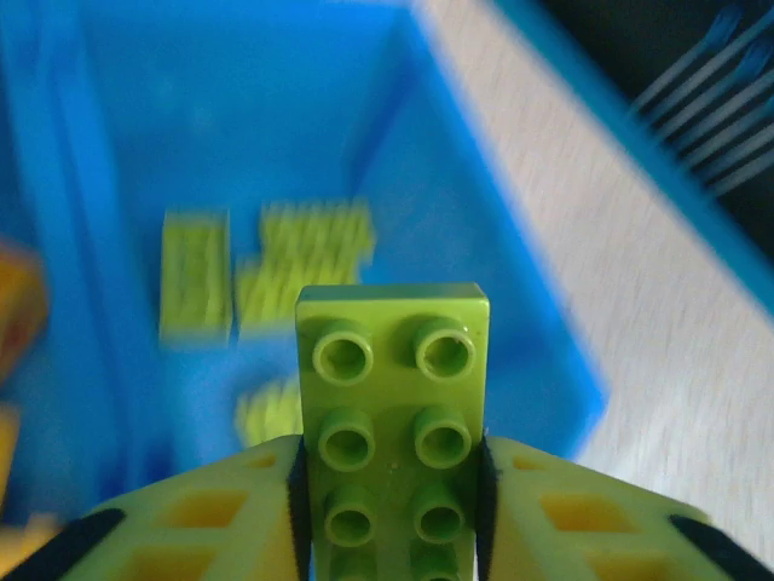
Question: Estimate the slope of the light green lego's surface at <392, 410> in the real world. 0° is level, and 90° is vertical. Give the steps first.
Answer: Normal (right, down, forward): x=0.03, y=0.23, z=-0.97
Up: x=0.35, y=-0.38, z=-0.86
Result: 41°.

